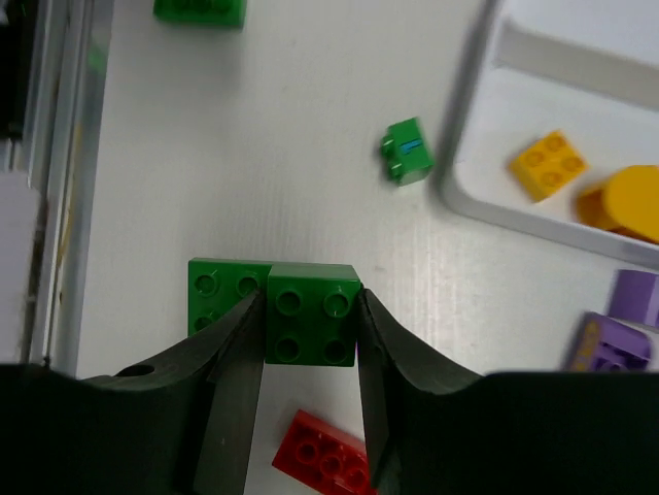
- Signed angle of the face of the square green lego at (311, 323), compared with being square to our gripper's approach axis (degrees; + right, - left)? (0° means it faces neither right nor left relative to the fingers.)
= 2
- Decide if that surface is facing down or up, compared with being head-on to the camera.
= down
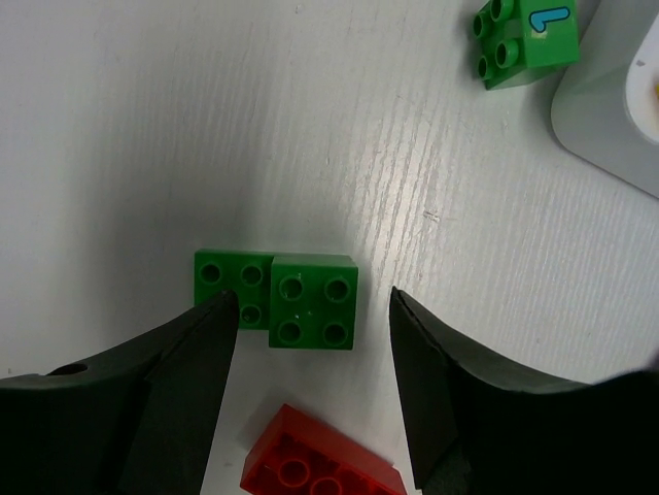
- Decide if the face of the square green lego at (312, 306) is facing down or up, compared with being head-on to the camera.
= down
